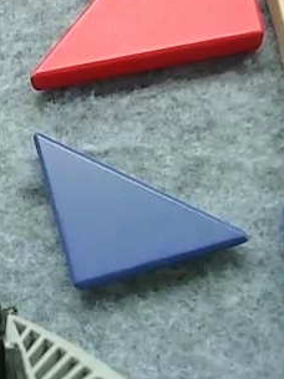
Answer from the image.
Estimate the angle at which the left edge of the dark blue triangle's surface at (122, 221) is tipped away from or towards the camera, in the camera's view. 3 degrees away.
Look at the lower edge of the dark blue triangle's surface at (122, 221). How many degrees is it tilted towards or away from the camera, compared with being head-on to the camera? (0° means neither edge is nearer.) 17 degrees towards.
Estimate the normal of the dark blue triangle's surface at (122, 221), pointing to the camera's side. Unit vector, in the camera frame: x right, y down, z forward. (-0.01, -0.34, -0.94)
